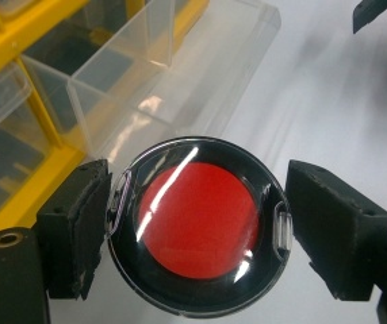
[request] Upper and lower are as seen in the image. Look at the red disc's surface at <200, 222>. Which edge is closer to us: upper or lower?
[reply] lower
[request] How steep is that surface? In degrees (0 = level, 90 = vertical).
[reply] 10 degrees
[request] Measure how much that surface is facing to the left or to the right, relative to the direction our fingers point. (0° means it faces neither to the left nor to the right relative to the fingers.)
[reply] 0 degrees
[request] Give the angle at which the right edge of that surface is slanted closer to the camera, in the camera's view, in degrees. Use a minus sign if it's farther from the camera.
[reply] -6
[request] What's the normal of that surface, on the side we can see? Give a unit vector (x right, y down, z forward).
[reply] x=0.07, y=-0.38, z=-0.92
